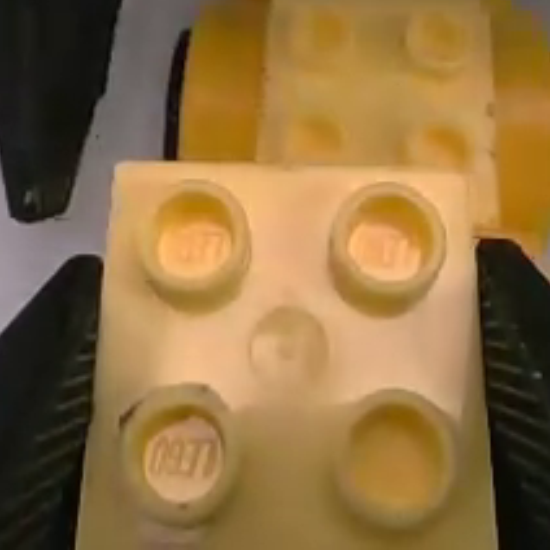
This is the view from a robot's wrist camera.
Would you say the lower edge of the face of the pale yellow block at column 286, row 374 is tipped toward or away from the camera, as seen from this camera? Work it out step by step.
Normal (right, down, forward): (-0.01, -0.25, -0.97)
Result: toward the camera

